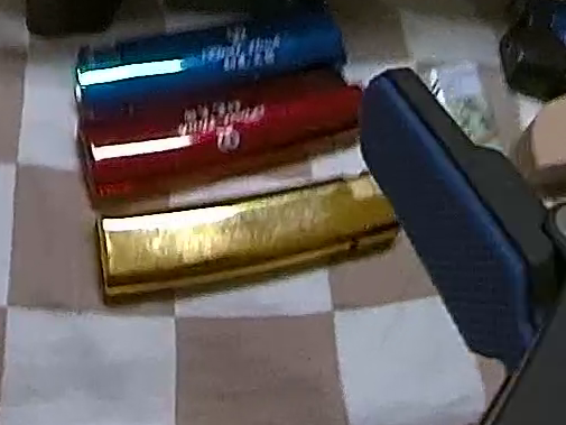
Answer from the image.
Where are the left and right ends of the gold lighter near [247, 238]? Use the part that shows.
[99, 263] and [393, 202]
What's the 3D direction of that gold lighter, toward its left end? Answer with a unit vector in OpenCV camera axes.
(-0.91, 0.18, -0.37)
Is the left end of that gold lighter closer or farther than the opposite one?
closer
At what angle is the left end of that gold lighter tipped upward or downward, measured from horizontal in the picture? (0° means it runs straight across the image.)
downward by 12°
